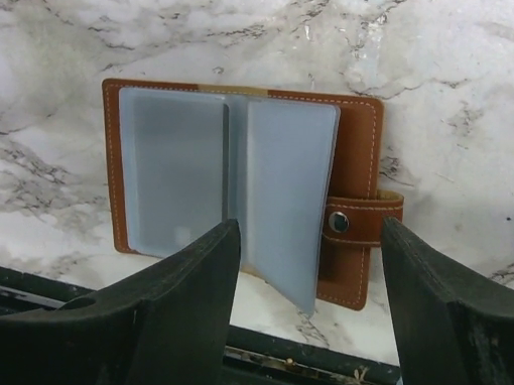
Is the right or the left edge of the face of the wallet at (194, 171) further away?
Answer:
the left edge
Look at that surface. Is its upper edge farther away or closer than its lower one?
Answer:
closer
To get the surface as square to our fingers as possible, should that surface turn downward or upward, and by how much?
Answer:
turn it 36° downward
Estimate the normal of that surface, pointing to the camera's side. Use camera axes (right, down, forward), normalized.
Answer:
[-0.46, 0.26, -0.85]
